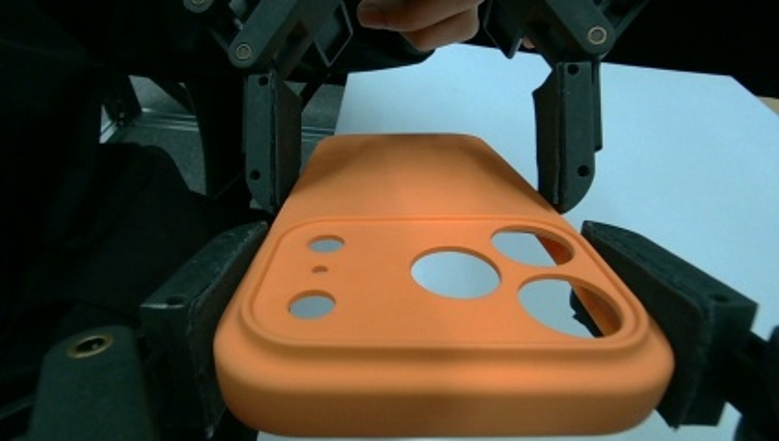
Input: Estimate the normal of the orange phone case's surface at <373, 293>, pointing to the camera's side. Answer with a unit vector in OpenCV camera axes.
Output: (0.01, -0.87, -0.50)
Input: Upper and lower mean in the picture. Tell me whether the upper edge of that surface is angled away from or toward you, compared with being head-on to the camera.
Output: away from me
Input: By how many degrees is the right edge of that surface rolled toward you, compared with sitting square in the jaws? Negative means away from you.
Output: 0
